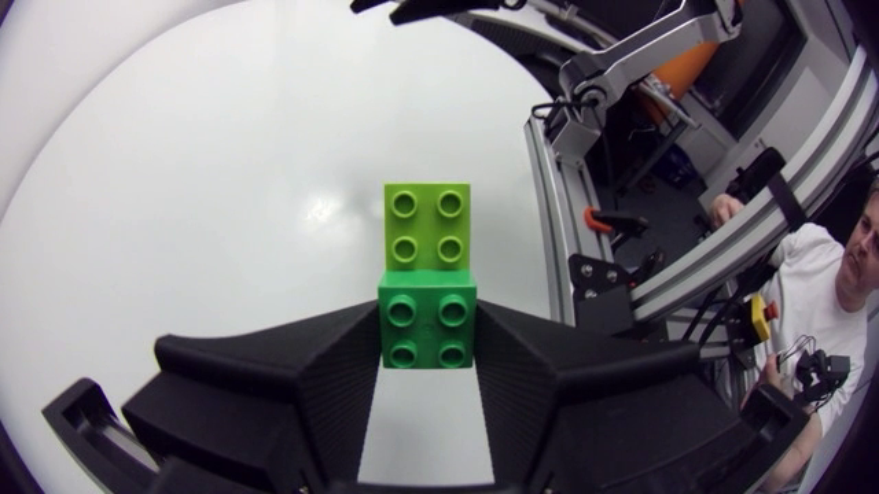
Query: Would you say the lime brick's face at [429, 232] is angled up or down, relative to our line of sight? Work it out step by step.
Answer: Normal (right, down, forward): (0.03, -0.11, -0.99)
Result: up
